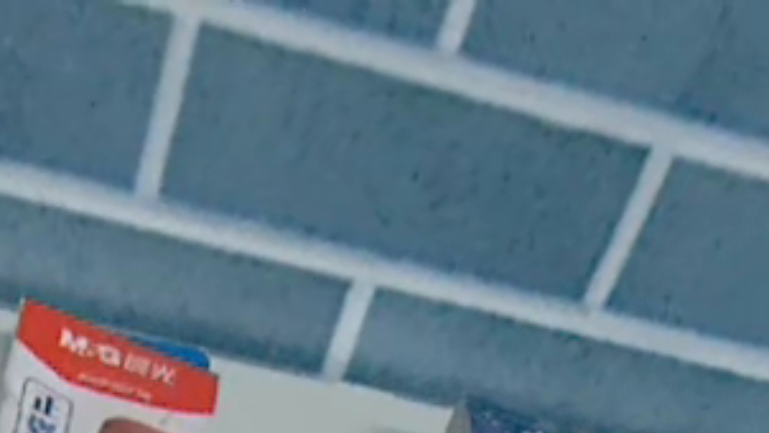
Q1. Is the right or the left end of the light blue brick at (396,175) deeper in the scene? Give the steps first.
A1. Ends: left (171,127); right (624,223)
Axis, right to left (right, down, forward): x=-0.93, y=-0.19, z=-0.30
Result: Right.

